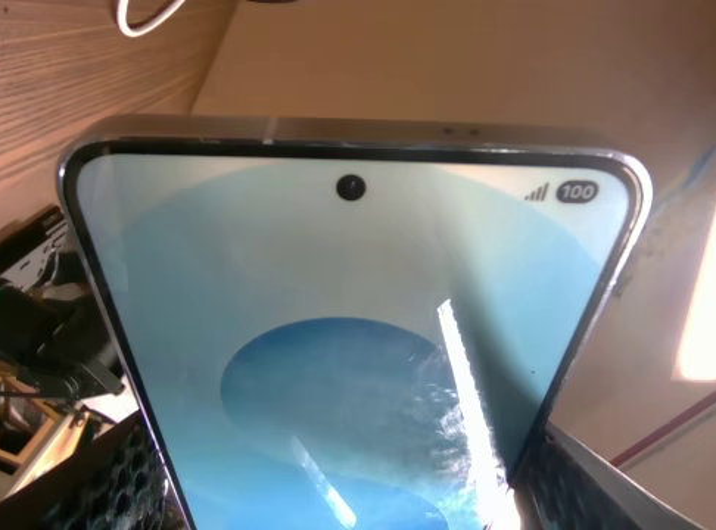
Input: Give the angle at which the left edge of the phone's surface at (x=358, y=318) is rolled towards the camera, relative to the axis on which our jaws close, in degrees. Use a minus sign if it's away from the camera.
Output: -1
